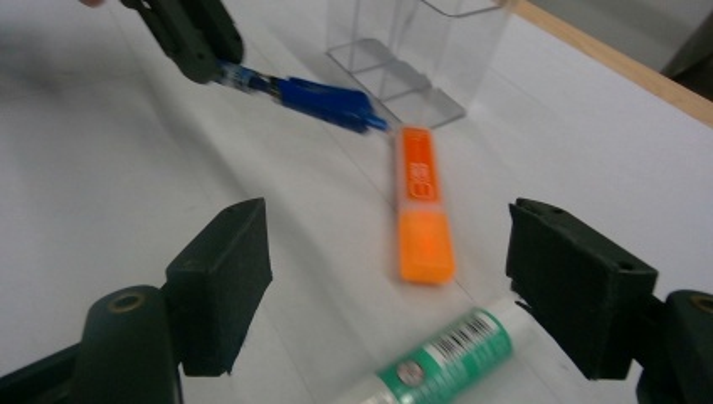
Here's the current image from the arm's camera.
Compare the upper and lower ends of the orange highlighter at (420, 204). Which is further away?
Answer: Upper
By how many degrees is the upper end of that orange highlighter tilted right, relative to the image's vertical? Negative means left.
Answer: -5
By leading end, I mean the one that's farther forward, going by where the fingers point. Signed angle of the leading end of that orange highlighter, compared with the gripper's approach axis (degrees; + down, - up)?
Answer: -32
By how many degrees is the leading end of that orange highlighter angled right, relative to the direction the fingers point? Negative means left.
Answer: 3
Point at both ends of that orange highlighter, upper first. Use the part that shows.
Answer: (413, 125) and (427, 284)
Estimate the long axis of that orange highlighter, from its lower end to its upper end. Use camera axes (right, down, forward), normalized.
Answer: (0.04, -0.76, 0.65)
